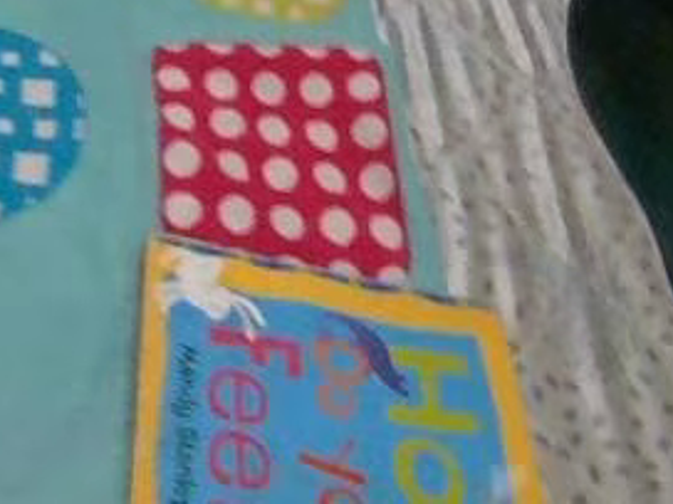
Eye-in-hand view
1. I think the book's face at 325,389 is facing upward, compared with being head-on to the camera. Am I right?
Yes
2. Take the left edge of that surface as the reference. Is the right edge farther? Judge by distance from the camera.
Yes
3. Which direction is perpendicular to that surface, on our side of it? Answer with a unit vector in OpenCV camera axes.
(0.41, -0.53, -0.74)
